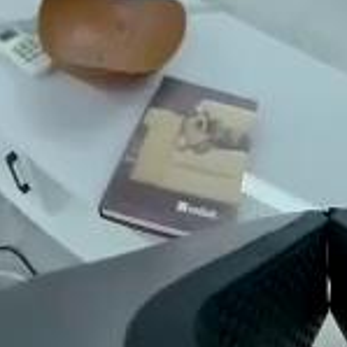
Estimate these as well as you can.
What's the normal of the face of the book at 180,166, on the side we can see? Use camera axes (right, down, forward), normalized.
(0.05, -0.48, -0.87)
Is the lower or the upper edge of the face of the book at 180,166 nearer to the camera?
Lower
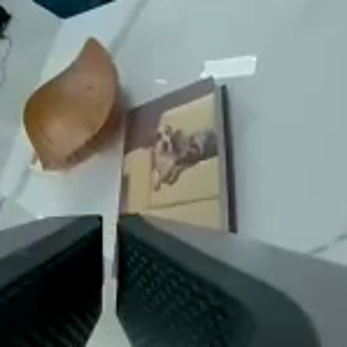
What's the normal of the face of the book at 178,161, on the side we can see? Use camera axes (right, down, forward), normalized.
(-0.63, -0.22, -0.75)
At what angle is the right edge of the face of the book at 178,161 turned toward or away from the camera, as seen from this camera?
Toward by 40°
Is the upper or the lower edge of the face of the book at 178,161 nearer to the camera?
Lower
